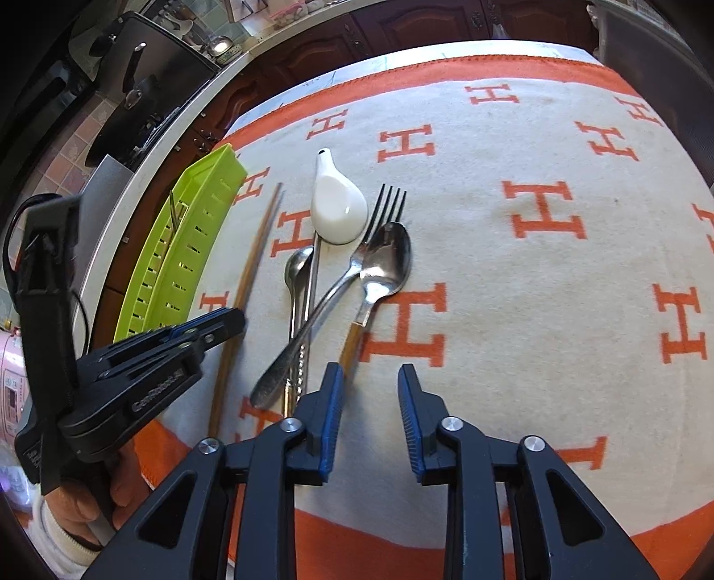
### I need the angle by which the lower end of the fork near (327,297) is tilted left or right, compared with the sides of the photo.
34 degrees left

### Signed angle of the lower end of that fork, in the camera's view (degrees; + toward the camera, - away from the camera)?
5

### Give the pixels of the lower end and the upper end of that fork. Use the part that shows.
(256,408) and (404,189)

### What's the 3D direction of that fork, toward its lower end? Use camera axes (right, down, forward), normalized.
(-0.55, 0.82, -0.16)

